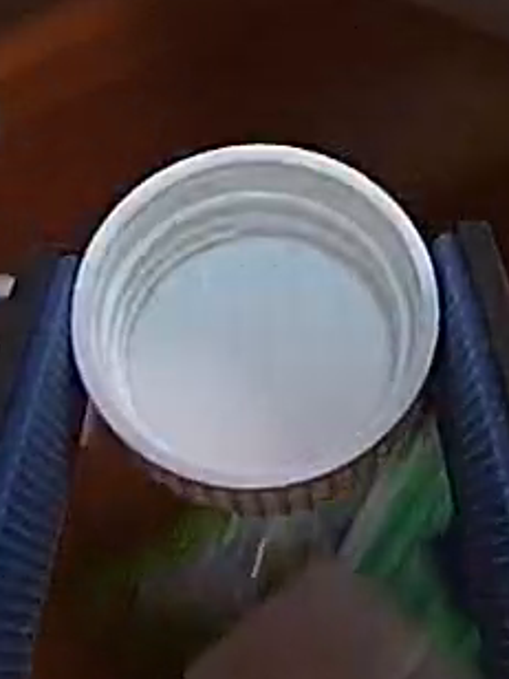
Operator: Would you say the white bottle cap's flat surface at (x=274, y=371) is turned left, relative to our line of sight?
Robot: Yep.
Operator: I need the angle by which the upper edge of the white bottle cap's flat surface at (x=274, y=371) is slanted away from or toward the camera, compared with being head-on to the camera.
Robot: Away by 8 degrees.
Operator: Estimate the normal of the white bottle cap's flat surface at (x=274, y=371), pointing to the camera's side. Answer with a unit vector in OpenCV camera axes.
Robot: [-0.17, -0.16, -0.97]
